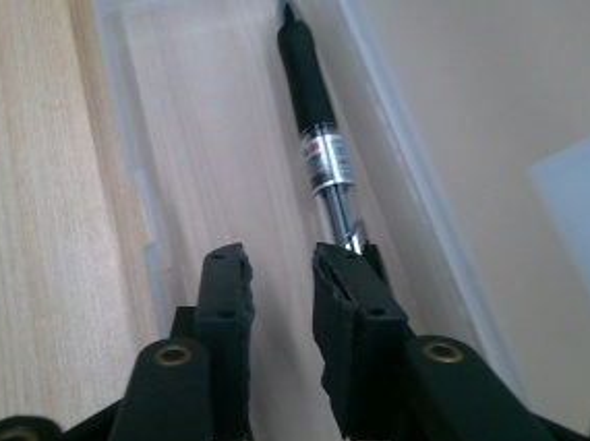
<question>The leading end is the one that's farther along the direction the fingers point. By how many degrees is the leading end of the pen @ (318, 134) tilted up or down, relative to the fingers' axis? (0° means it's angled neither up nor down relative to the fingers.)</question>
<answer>Up by 60°</answer>
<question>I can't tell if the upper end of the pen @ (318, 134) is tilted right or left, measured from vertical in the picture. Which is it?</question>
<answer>Left</answer>
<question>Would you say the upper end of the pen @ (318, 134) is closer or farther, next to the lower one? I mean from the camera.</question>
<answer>Farther</answer>
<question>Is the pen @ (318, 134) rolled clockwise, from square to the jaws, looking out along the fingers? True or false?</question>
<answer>False</answer>
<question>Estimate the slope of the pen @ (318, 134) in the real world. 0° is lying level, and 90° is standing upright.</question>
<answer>5°</answer>
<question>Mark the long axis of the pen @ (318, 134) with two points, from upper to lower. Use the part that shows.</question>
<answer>(284, 3) and (350, 254)</answer>
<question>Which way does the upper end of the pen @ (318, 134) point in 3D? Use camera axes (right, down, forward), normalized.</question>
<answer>(-0.23, -0.94, 0.24)</answer>
